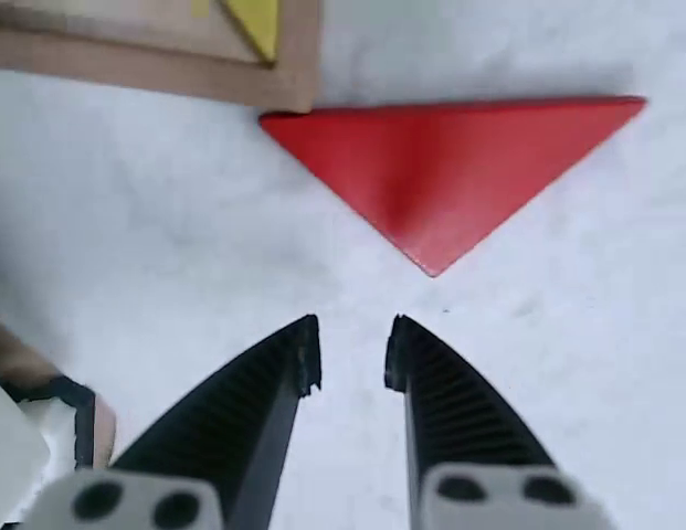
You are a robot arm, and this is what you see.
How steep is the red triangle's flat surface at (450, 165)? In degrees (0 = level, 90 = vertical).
1°

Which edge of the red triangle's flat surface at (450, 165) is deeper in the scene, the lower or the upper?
the lower edge

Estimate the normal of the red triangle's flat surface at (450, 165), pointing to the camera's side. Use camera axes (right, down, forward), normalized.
[-0.08, 0.50, -0.86]

